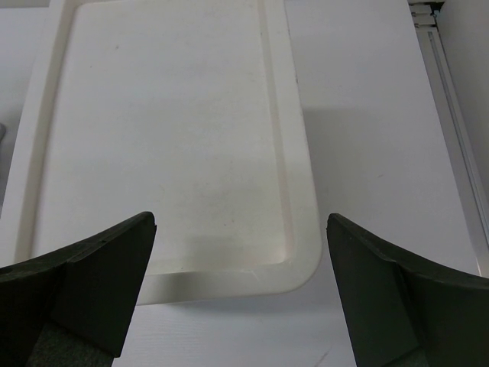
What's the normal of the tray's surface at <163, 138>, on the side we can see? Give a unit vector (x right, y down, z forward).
[-0.05, -0.35, -0.94]
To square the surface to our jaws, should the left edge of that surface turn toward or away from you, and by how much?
turn it toward me by 1 deg
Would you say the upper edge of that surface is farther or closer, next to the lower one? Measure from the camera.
farther
